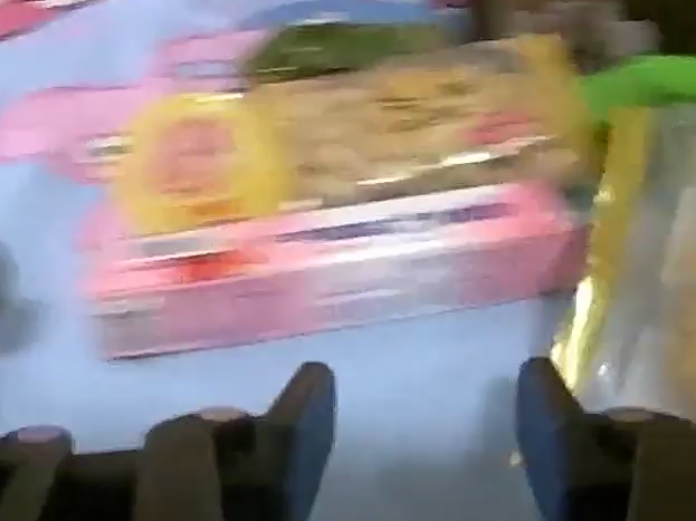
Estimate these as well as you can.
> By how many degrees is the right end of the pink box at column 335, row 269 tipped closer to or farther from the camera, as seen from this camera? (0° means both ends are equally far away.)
3 deg farther from the camera
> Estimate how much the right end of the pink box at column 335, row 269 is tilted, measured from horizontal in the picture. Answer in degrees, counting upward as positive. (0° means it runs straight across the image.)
10
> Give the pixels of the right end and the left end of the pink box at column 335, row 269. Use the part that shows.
column 581, row 225 and column 89, row 309
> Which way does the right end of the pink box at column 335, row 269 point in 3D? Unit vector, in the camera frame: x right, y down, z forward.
(0.98, -0.17, 0.06)
